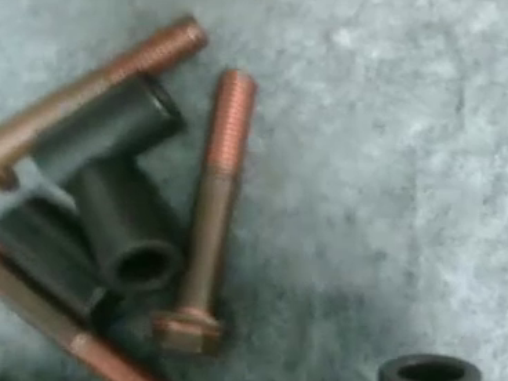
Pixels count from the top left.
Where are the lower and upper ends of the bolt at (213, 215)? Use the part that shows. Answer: (185, 352) and (242, 71)
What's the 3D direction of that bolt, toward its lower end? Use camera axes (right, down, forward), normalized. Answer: x=-0.21, y=0.93, z=-0.29
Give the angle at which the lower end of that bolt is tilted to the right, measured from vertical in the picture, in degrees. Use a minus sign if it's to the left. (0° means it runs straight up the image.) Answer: -12
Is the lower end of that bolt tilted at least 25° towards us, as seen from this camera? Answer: No
